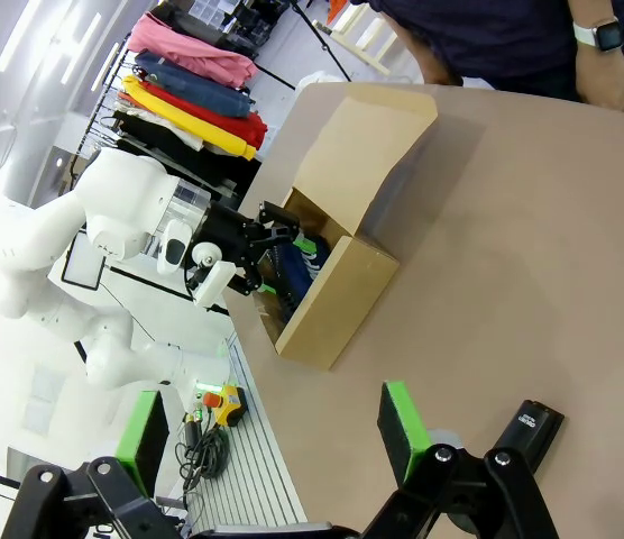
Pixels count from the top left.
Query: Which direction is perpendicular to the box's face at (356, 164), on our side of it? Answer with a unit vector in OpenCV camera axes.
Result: (-0.78, -0.37, -0.51)
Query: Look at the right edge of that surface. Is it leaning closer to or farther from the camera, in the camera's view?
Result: closer
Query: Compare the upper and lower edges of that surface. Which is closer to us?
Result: lower
